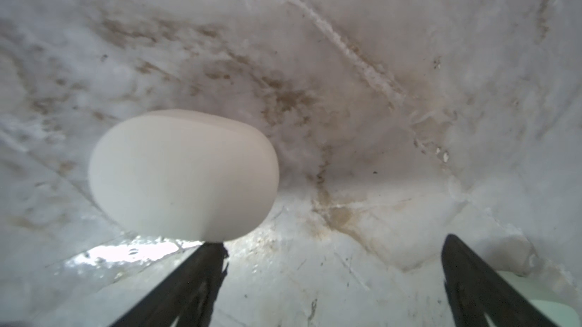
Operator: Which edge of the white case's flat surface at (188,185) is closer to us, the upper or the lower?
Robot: upper
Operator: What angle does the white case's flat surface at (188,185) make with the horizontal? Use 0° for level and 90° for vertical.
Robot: 1 deg
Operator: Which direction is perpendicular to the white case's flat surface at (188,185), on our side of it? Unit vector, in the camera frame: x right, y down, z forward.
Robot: x=0.02, y=0.34, z=-0.94
